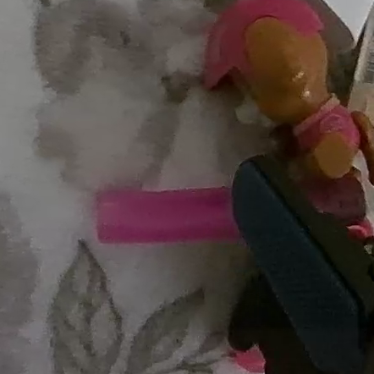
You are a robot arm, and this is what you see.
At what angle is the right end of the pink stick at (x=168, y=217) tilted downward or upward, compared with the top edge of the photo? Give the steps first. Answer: Ends: right (x=241, y=215); left (x=95, y=215)
Result: 0°
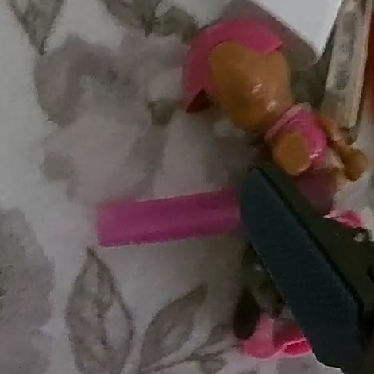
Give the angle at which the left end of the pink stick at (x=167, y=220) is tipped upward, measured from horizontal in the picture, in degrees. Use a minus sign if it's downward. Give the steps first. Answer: Ends: left (x=95, y=227); right (x=239, y=209)
Result: -7
